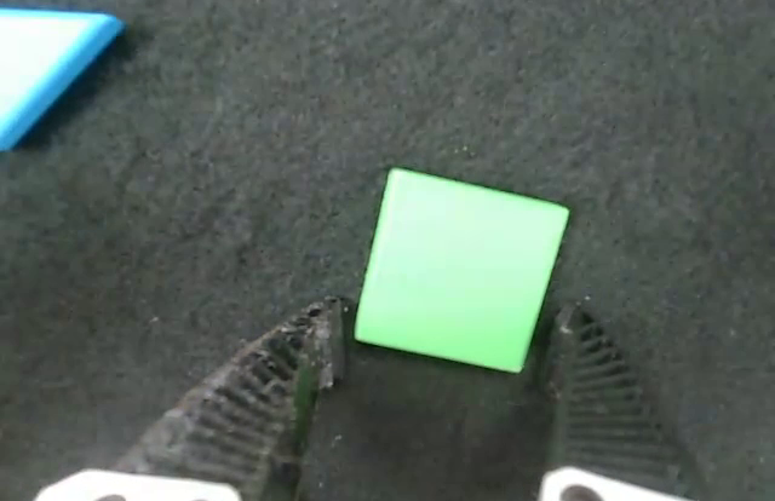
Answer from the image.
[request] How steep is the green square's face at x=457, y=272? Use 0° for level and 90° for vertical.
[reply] 3°
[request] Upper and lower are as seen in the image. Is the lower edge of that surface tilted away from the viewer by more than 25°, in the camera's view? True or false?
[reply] false
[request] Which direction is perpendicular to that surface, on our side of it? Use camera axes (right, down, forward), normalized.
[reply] x=0.03, y=0.19, z=-0.98
